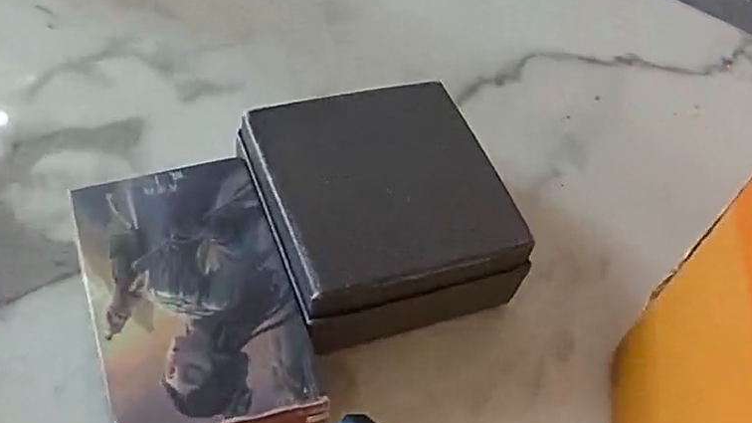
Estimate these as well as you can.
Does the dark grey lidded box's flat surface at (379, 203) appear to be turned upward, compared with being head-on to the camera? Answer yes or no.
yes
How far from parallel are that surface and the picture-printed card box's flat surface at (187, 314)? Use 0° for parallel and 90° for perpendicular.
1°
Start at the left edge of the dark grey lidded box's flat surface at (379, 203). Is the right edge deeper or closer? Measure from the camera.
deeper
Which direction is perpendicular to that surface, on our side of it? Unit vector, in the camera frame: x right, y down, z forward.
[0.18, -0.61, -0.77]
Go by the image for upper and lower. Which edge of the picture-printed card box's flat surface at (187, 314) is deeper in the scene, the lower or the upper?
the upper edge
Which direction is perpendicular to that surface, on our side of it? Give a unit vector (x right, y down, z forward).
[0.18, -0.59, -0.79]
